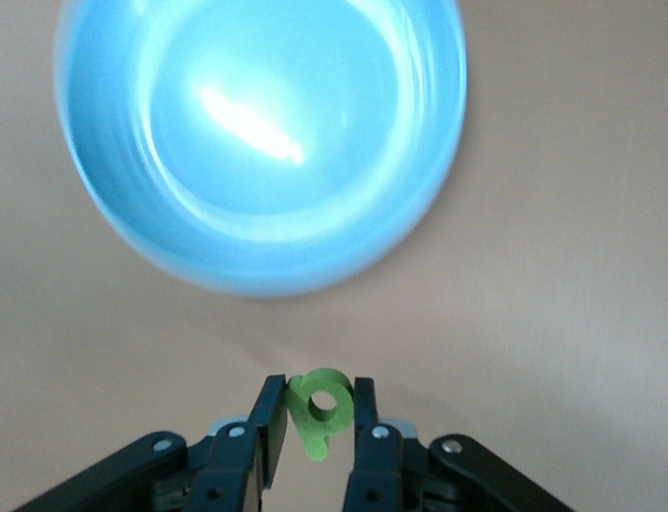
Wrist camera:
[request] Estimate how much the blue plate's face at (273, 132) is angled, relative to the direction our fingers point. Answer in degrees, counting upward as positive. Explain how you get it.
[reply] Normal (right, down, forward): x=-0.09, y=0.00, z=-1.00
Fingers: x=0.03, y=-0.08, z=1.00
Result: 5
